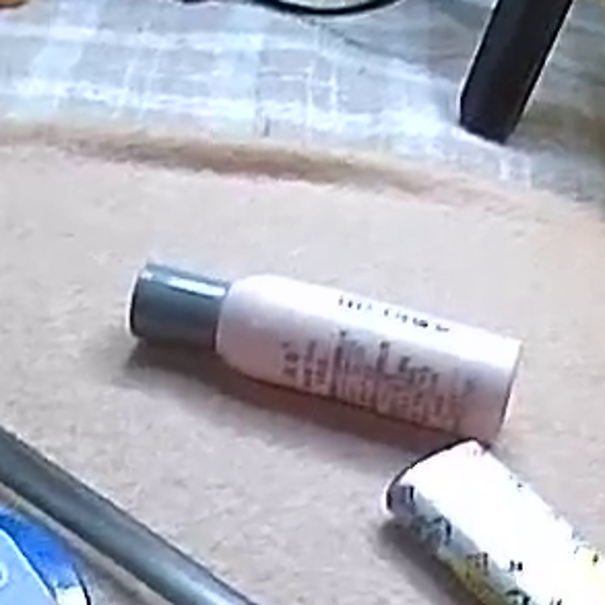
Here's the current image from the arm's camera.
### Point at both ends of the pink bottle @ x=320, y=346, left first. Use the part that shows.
x=128, y=299 and x=510, y=403

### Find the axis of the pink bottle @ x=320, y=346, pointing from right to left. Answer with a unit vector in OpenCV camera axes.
[-0.94, -0.24, 0.23]

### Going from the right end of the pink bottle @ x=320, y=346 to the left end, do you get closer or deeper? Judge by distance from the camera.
deeper

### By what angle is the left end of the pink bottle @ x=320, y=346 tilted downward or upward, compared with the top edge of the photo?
15 degrees upward

